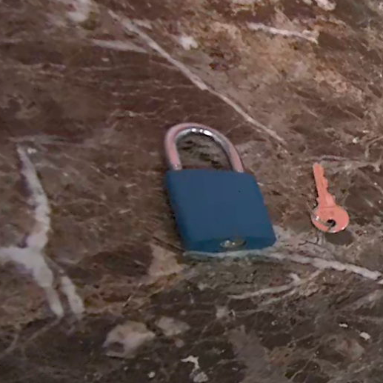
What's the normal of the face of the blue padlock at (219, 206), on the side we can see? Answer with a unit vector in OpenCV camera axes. [0.20, -0.46, -0.87]
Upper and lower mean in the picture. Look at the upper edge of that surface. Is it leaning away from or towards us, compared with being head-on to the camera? Away.
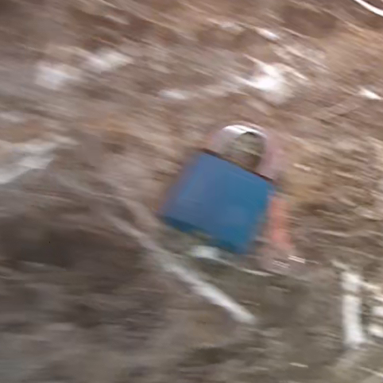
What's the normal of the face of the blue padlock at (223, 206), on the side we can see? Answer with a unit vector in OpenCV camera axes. [-0.04, -0.42, -0.90]
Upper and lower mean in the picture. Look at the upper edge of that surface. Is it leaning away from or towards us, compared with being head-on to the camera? Away.
